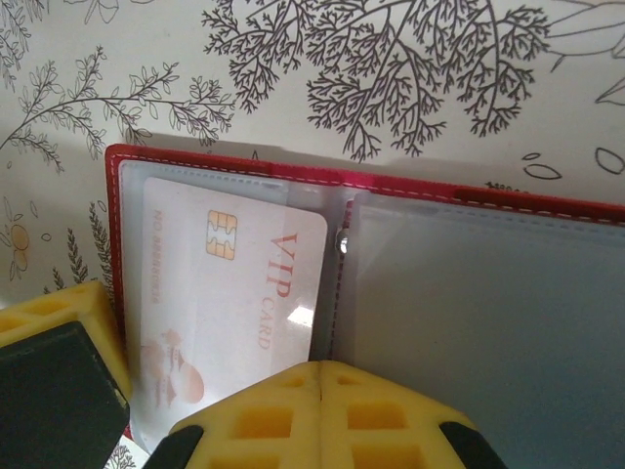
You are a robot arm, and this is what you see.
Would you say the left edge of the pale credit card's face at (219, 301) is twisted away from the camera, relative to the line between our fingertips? Yes.
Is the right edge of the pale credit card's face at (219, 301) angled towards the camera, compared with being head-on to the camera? Yes.
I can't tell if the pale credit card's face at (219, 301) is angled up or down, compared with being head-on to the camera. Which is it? Down.
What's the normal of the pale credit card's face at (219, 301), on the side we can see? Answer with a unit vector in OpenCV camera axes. [-0.42, 0.14, -0.90]
